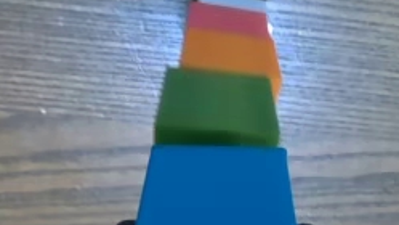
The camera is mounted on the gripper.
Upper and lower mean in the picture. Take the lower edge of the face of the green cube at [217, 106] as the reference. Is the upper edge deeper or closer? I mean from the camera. Deeper
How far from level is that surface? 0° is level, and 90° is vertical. 86°
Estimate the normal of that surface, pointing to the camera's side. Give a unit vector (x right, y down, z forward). x=0.07, y=-0.83, z=-0.56
